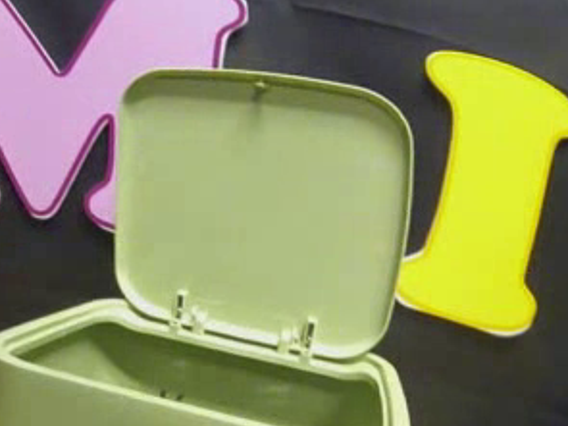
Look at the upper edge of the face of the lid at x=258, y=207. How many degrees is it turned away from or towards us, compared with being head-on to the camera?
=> Towards by 2 deg.
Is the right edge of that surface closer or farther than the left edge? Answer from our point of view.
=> Closer.
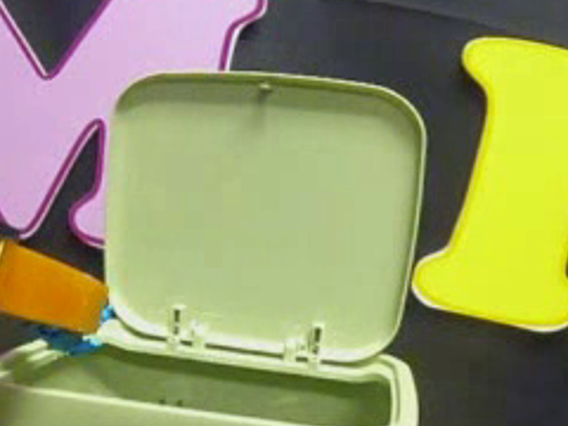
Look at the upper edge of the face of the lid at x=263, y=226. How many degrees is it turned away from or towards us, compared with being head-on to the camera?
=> Towards by 4 deg.
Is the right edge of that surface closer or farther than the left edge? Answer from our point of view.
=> Closer.
